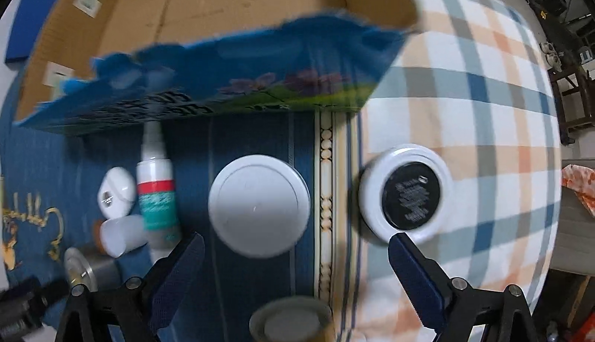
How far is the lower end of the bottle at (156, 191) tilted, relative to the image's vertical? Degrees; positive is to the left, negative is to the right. -7
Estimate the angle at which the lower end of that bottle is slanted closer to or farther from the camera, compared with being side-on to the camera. closer to the camera by 3 degrees
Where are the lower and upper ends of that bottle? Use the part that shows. (168, 260) and (151, 121)
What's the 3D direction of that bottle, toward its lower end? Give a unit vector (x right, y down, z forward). x=0.16, y=0.99, z=-0.05
